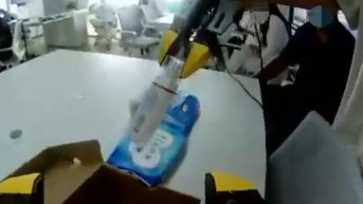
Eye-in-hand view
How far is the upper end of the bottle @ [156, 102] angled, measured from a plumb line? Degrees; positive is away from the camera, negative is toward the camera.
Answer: 13
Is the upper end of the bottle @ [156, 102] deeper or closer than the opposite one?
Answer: closer
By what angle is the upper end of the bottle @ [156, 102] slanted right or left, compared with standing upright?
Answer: right by 26°
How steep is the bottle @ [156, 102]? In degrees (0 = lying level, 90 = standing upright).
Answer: 61°
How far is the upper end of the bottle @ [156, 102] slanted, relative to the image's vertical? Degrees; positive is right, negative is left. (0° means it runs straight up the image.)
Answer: 28
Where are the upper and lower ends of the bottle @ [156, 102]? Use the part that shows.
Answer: [178, 59] and [132, 144]
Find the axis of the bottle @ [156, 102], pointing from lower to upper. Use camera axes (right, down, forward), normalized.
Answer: (0.48, -0.85, -0.20)
